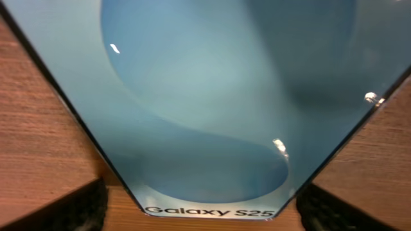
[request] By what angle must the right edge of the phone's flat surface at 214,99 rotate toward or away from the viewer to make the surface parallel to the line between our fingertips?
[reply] 0 degrees
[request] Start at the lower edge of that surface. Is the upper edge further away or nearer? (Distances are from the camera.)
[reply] nearer
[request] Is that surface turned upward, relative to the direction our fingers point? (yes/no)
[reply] no
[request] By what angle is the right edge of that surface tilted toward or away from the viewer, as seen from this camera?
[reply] 2 degrees away
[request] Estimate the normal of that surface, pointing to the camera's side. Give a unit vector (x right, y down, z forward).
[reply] [-0.01, 0.68, -0.73]
